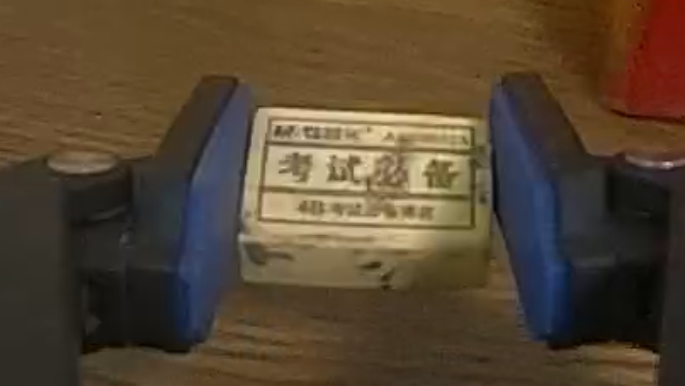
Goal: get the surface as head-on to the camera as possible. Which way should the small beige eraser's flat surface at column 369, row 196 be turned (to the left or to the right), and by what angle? turn it 2° left
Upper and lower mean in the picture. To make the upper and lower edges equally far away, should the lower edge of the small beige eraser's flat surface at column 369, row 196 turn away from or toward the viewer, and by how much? turn it 35° away from the viewer
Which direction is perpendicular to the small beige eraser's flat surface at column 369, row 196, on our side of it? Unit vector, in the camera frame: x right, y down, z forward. [0.02, -0.58, -0.82]
